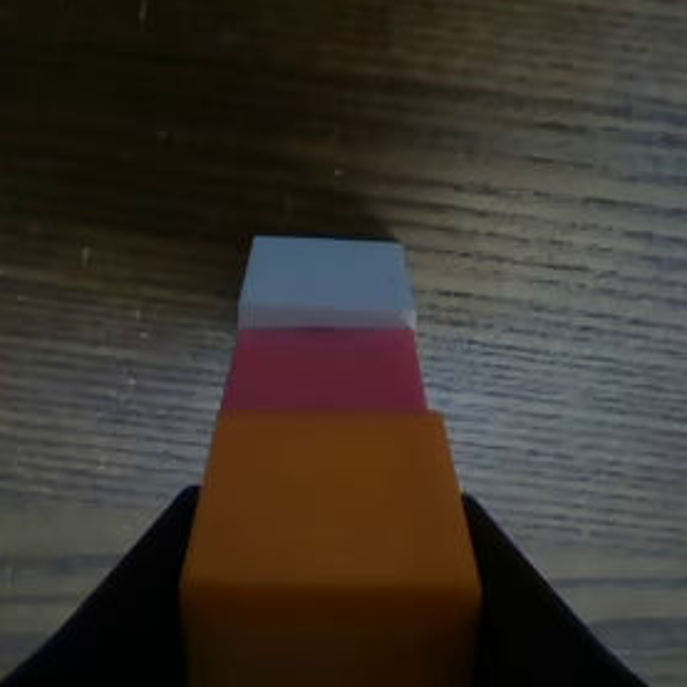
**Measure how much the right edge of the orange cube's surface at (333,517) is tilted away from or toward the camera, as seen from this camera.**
Away by 4°

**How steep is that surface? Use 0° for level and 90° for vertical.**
85°

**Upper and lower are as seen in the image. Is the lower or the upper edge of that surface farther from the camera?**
Upper

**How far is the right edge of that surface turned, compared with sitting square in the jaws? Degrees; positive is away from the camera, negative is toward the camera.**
1

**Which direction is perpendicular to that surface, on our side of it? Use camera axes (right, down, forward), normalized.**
(0.06, -0.84, -0.54)

